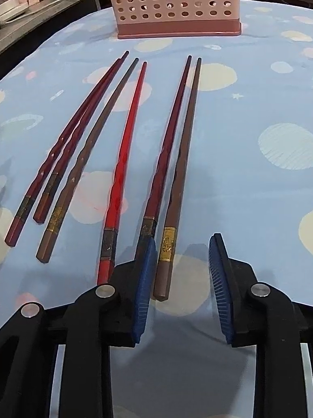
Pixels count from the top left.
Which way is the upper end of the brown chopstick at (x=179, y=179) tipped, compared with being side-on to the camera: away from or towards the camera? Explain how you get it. Ends: upper (x=199, y=58); lower (x=159, y=300)
Axis, lower to upper (right, down, forward): x=0.18, y=-0.86, z=0.47
Result: away from the camera
